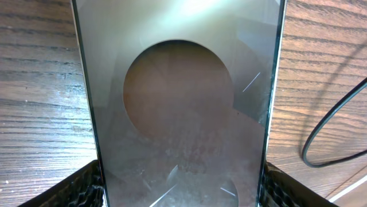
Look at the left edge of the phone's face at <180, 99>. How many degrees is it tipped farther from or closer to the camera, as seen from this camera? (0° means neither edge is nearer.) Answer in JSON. {"direction": "farther", "degrees": 3}
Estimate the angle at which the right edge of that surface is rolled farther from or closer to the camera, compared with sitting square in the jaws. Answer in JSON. {"direction": "closer", "degrees": 1}
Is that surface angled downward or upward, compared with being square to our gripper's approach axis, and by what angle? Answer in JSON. {"direction": "up", "degrees": 7}
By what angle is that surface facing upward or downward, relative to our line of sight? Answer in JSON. {"direction": "down", "degrees": 18}
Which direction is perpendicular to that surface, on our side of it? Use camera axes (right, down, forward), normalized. [-0.03, 0.33, -0.94]
